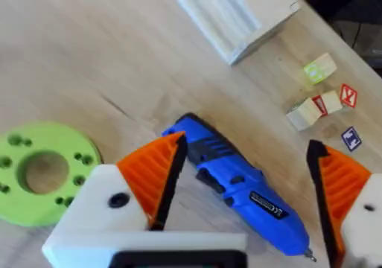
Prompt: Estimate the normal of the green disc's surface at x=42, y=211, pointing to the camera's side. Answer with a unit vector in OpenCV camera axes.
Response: [0.24, -0.18, -0.95]

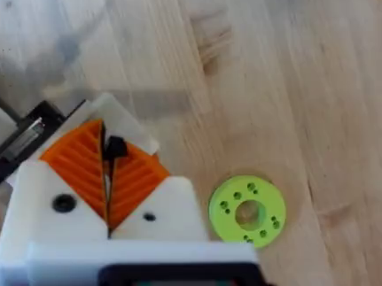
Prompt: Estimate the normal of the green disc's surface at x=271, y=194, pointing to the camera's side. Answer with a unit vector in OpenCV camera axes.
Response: [0.27, 0.13, -0.95]

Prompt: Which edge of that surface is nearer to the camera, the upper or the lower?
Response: The upper edge.

